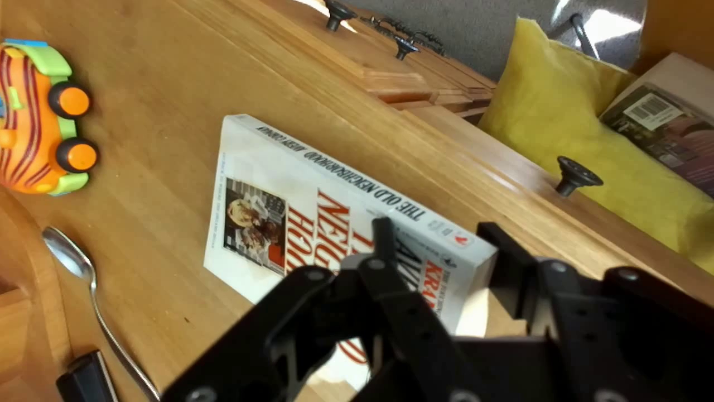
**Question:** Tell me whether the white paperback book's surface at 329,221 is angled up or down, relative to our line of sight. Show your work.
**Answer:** Normal (right, down, forward): [-0.61, 0.19, -0.77]
Result: Down

